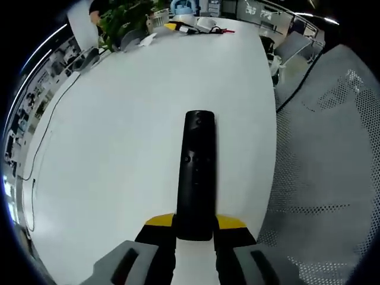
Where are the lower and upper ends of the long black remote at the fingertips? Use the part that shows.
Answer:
(195,240) and (199,110)
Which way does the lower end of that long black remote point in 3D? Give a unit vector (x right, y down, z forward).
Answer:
(-0.05, 0.92, -0.38)
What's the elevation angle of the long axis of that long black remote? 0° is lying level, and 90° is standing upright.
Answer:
3°
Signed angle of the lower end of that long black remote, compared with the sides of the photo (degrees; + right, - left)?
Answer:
-2
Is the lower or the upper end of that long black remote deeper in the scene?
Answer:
the upper end
